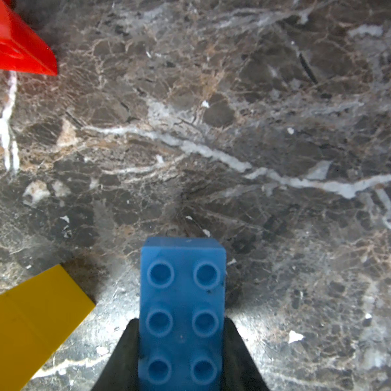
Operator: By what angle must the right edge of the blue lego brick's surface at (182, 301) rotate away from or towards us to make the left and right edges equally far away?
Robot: turn it 2 deg towards us
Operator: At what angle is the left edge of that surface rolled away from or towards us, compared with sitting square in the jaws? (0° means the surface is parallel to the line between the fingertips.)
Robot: 1 deg towards
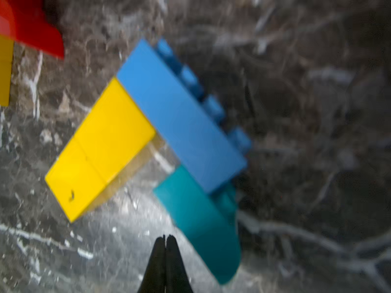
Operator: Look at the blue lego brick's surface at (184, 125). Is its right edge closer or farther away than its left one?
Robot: closer
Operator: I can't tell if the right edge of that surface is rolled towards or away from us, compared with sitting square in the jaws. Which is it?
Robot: towards
